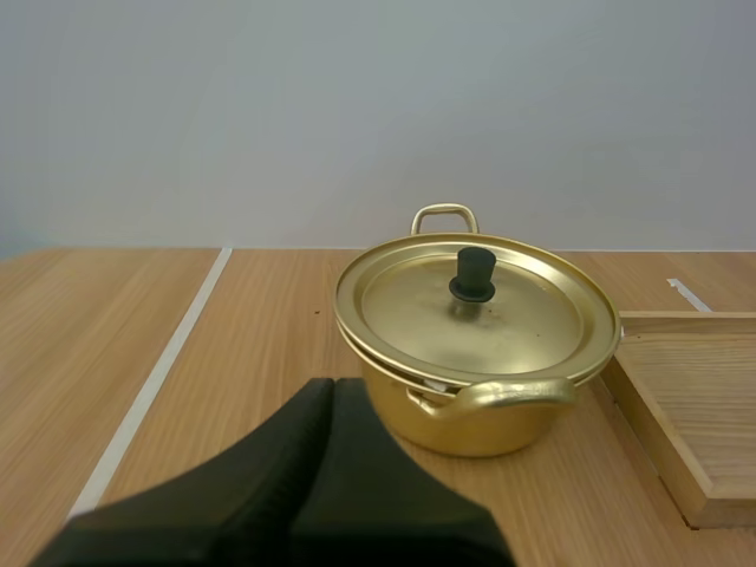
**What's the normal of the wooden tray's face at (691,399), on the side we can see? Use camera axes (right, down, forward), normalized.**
[0.00, -0.85, -0.52]

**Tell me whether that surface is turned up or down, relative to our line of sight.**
up

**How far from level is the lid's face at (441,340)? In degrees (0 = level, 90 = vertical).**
3°

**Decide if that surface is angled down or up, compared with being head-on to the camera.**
up

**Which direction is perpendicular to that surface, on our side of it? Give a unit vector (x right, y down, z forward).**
[0.00, -0.88, -0.48]

